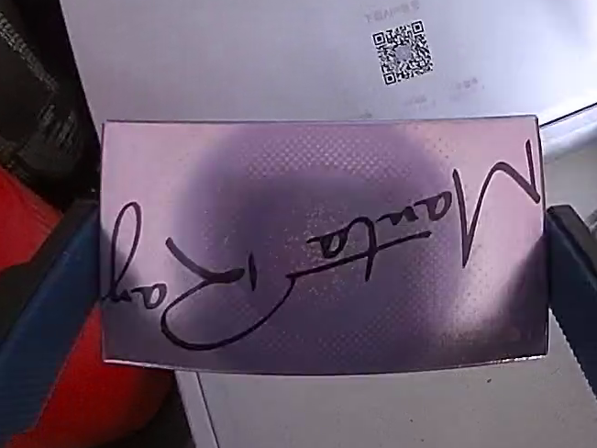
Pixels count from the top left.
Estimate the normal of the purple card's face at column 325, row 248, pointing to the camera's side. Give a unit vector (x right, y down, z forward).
x=-0.02, y=0.02, z=-1.00
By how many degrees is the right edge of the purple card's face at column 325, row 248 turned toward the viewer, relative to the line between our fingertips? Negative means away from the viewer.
0
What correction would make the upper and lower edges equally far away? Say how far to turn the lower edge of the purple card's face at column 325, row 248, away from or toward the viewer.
Turn it toward the viewer by 4 deg.
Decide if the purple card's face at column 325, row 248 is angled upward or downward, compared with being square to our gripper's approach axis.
Up.
